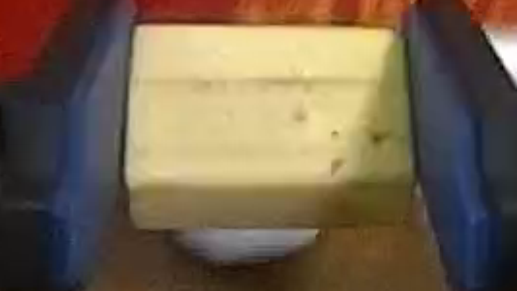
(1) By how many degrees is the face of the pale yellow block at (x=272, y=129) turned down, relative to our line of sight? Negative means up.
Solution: -36
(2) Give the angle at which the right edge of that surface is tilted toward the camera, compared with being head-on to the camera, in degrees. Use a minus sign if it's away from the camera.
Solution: 0
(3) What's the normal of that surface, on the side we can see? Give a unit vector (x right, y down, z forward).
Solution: x=0.00, y=-0.58, z=-0.82
